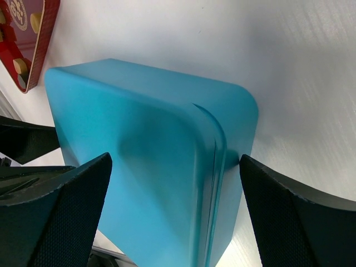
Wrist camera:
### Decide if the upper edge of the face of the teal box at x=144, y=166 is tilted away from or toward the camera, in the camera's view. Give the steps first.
Normal (right, down, forward): x=-0.63, y=0.33, z=-0.70
Result: toward

